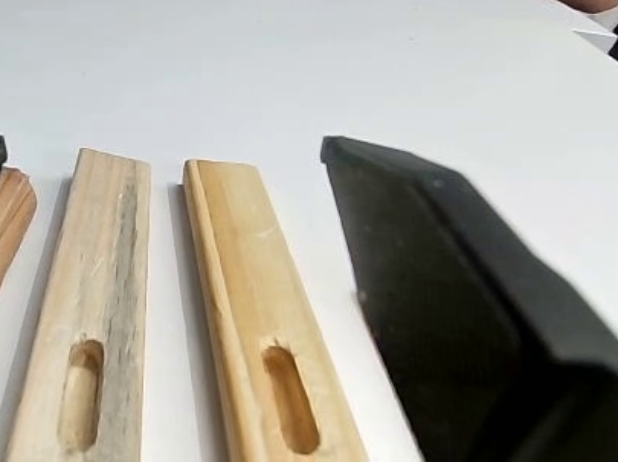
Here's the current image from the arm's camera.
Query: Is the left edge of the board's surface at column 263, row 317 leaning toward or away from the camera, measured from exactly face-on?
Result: Toward.
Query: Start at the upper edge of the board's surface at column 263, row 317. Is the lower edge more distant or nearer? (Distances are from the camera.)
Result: Nearer.
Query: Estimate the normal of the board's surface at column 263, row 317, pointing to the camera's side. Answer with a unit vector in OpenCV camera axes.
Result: [0.29, -0.67, -0.69]
